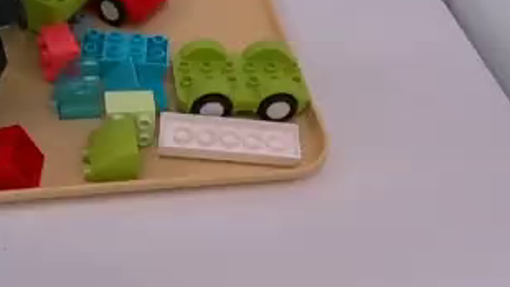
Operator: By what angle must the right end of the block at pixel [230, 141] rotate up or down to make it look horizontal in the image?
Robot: turn it up by 5°
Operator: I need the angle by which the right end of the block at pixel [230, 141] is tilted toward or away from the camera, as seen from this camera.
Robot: away from the camera by 5°
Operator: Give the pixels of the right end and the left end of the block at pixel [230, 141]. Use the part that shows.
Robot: [302, 147] and [159, 134]
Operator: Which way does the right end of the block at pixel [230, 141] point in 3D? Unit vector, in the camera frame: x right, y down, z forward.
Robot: [0.99, 0.09, 0.12]
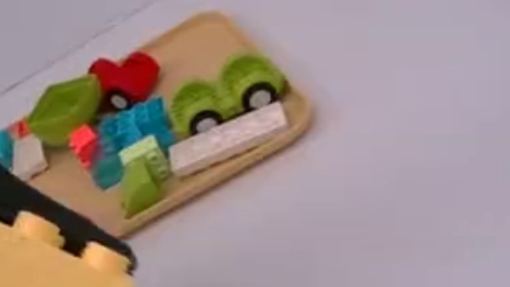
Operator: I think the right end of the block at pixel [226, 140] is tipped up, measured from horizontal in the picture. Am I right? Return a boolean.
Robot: true
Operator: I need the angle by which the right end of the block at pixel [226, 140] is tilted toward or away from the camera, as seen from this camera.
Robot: toward the camera by 7°
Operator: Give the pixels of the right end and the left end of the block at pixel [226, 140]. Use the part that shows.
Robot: [285, 114] and [169, 165]
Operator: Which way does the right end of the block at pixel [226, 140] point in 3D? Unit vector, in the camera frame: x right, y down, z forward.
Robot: [0.92, -0.39, -0.08]
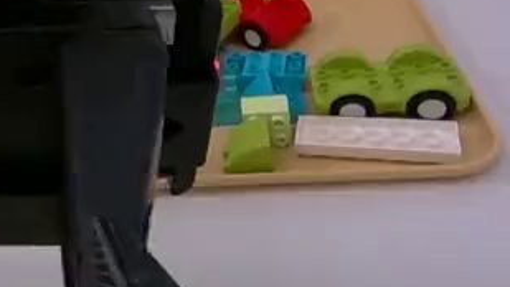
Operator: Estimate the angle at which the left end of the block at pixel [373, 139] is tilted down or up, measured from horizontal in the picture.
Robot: up by 2°
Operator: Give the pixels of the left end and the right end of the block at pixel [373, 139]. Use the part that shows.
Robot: [295, 135] and [460, 142]
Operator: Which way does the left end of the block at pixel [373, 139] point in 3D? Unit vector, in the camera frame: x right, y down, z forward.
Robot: [-0.99, -0.02, 0.14]
